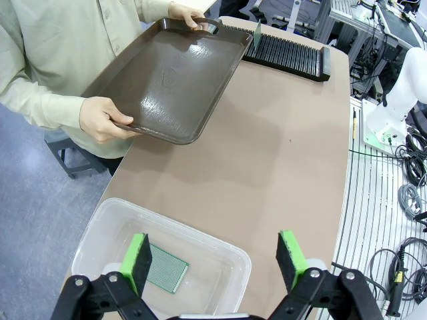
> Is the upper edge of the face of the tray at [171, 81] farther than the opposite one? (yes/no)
Yes
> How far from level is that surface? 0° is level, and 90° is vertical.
2°
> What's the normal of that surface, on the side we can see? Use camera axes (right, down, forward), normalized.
x=0.01, y=-0.48, z=-0.87
